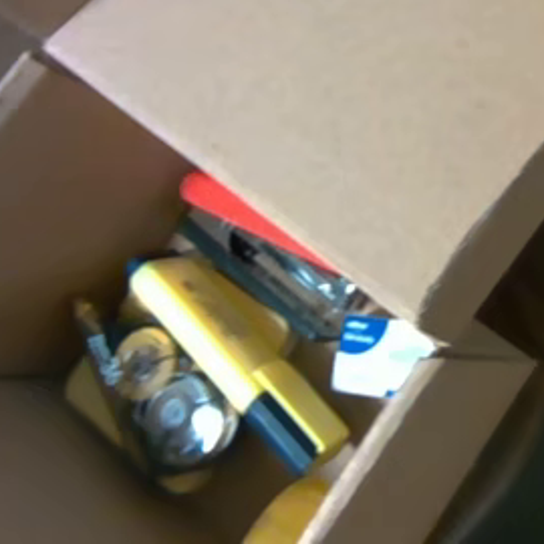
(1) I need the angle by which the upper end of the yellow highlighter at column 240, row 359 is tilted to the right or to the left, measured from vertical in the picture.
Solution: to the left by 39 degrees
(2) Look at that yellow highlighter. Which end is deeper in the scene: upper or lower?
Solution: the upper end
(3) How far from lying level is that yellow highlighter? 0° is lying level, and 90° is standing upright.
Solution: 1 degree
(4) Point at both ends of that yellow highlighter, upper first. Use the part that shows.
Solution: column 153, row 252 and column 325, row 461
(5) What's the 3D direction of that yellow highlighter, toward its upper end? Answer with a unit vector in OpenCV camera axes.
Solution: (-0.54, -0.66, 0.52)
